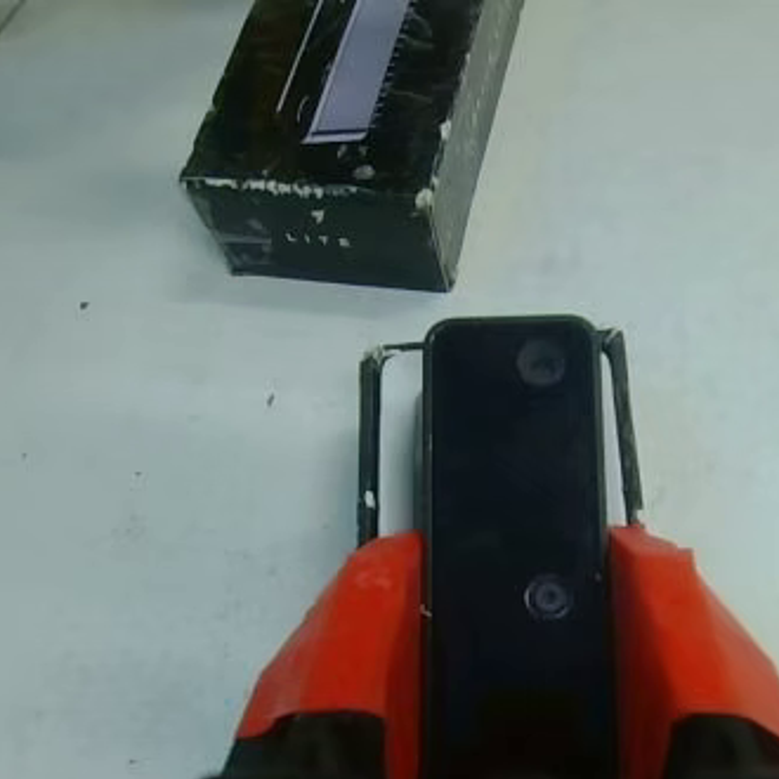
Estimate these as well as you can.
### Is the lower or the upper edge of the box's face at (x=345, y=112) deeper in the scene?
the upper edge

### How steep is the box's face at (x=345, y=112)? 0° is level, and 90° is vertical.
1 degree

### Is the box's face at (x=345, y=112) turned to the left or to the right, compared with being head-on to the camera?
to the left

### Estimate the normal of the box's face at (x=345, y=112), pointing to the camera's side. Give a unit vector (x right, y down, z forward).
x=-0.21, y=-0.55, z=-0.81

